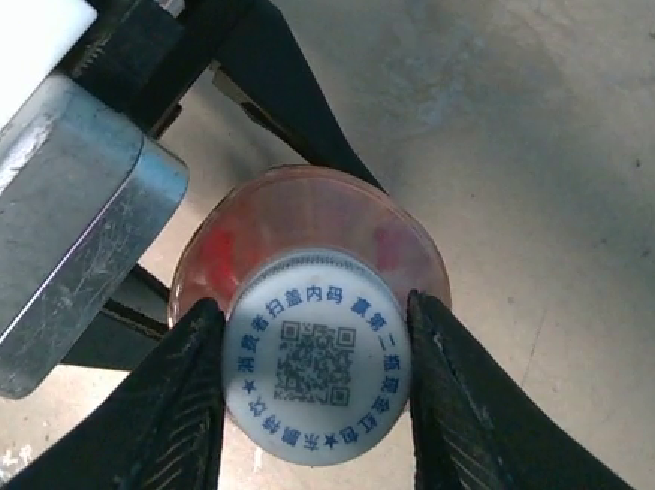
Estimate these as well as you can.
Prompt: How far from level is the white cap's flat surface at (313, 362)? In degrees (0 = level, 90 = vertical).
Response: 3 degrees

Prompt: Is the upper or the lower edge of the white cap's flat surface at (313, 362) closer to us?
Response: upper

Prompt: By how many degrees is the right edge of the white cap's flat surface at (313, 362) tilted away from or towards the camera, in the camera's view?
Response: 1 degree away

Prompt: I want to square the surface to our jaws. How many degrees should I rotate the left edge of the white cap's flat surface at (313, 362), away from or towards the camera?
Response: turn it 2 degrees away from the camera

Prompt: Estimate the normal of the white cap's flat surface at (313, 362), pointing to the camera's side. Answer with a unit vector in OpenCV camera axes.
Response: [0.04, 0.11, -0.99]

